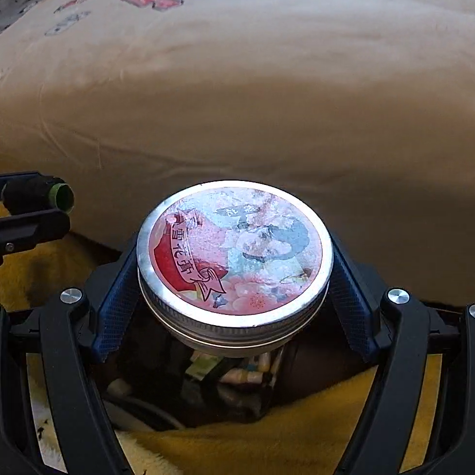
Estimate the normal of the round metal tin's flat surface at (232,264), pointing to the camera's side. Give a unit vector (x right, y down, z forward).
(0.07, -0.65, -0.75)
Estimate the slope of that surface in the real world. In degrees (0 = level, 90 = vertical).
21°
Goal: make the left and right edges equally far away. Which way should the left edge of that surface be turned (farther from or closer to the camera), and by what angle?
turn it farther from the camera by 4°
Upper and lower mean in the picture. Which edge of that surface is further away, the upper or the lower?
upper
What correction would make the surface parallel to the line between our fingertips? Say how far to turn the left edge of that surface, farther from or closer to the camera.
turn it farther from the camera by 3°
